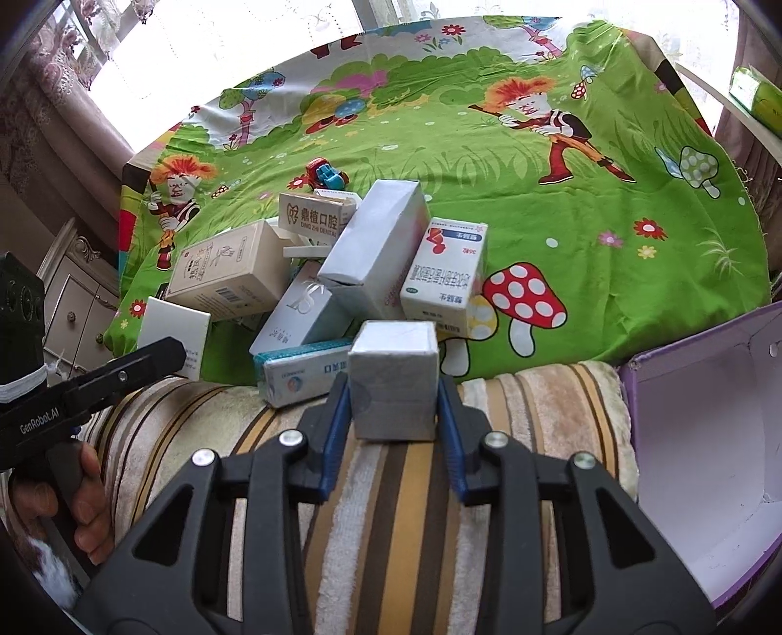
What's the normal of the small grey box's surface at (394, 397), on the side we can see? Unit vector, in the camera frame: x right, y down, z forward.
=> x=-0.10, y=0.30, z=-0.95
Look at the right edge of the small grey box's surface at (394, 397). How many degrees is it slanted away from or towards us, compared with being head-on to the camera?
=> 6° towards.
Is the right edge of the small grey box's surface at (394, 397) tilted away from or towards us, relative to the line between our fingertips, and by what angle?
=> 5° towards.
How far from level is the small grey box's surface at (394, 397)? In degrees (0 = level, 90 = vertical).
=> 46°.
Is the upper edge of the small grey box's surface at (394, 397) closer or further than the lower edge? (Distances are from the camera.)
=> Closer.
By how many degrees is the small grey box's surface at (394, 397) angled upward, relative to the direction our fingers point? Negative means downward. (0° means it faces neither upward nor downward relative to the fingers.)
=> 0
